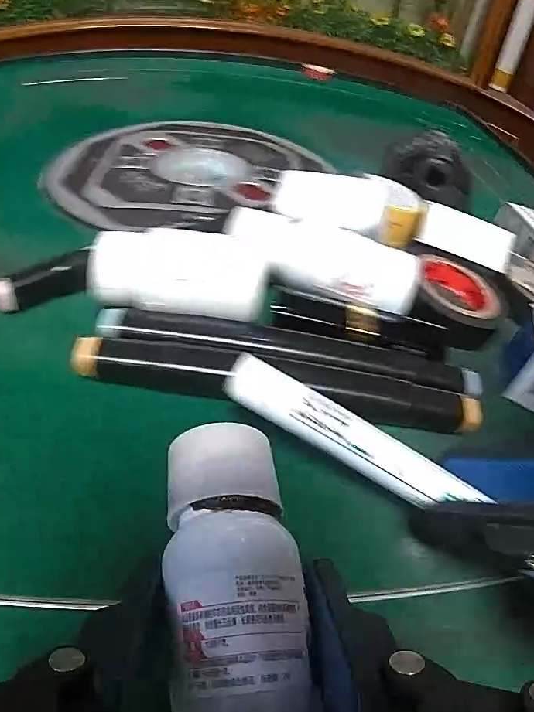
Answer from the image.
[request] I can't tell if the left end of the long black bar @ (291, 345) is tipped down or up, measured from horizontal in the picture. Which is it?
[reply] Up.
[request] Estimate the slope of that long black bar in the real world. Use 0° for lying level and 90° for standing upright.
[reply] 1°.
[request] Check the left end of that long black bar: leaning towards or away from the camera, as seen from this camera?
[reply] Towards.
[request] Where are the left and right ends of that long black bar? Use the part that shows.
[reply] (98, 319) and (481, 385)
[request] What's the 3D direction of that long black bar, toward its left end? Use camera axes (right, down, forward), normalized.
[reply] (-0.98, -0.16, -0.13)
